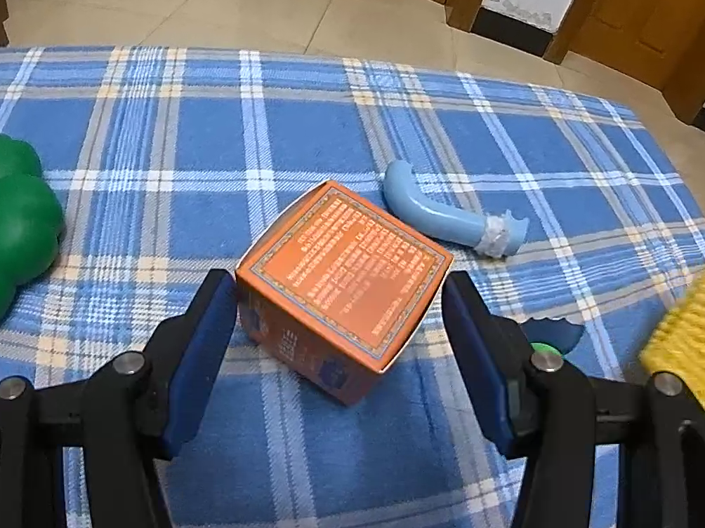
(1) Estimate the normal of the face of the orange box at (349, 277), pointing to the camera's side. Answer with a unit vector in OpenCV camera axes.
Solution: (0.19, -0.45, -0.87)
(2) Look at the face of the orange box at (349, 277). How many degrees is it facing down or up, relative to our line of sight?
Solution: 26° up
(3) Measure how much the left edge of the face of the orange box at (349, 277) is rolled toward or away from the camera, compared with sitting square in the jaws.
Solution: 9° toward the camera
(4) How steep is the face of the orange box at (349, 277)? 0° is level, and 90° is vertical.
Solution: 4°
